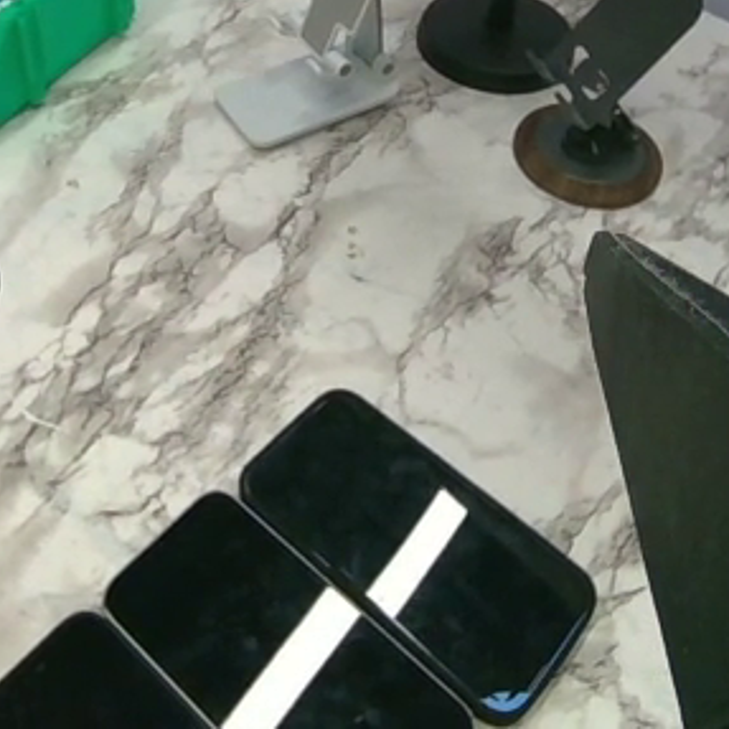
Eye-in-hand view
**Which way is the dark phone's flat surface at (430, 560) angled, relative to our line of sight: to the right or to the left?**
to the right

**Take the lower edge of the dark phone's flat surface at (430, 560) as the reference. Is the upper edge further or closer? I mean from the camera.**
further

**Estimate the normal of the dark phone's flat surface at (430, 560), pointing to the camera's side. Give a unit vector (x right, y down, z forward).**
[0.09, -0.57, -0.81]

